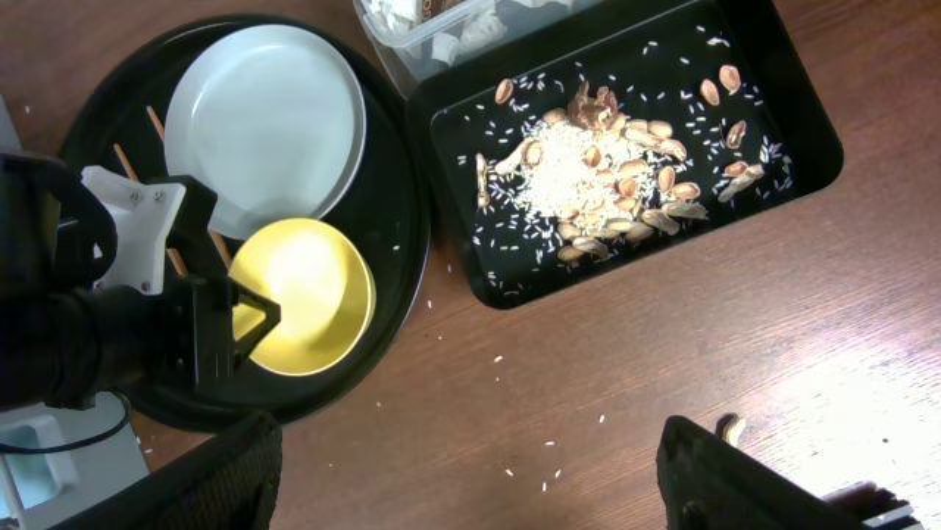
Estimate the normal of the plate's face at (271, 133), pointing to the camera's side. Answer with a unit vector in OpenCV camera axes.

[-0.13, -0.04, -0.99]

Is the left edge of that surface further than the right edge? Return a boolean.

true

